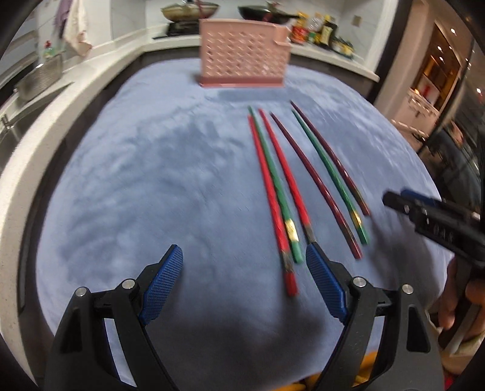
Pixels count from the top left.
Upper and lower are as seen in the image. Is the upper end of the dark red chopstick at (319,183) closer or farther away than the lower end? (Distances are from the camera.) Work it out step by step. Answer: Ends: upper (270,113); lower (359,258)
Axis, lower to upper (right, down, forward): x=-0.30, y=-0.81, z=0.51
Result: Farther away.
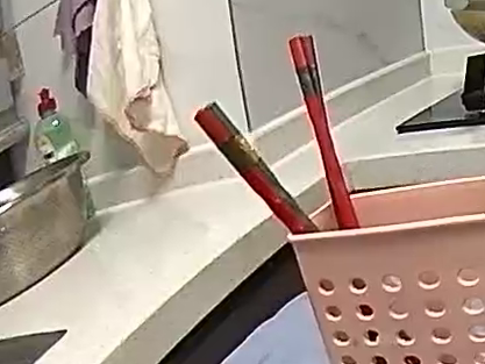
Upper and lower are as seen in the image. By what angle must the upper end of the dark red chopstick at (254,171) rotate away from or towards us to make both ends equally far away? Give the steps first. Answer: Ends: upper (202,107); lower (308,236)
Axis, lower to upper (right, down, forward): x=-0.66, y=-0.74, z=-0.10
Result: Turn it 6 degrees away from us.
